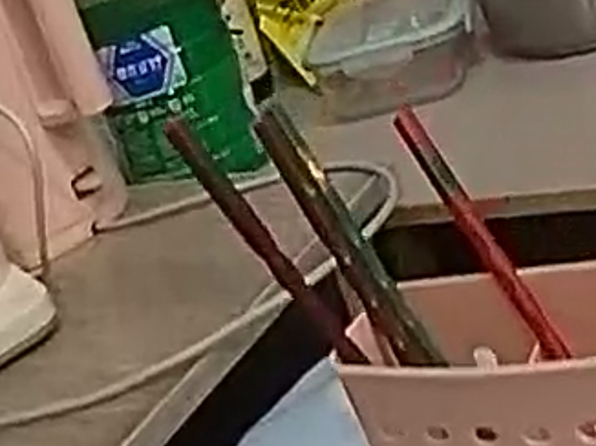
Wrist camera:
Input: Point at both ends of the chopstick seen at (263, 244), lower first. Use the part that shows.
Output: (362, 366) and (166, 119)
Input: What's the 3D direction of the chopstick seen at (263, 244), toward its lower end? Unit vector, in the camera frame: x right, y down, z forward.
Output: (0.61, 0.77, 0.20)
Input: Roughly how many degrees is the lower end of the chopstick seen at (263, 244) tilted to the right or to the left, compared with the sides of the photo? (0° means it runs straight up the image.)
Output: right by 38°
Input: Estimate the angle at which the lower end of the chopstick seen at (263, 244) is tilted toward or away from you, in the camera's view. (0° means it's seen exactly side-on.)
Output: away by 11°
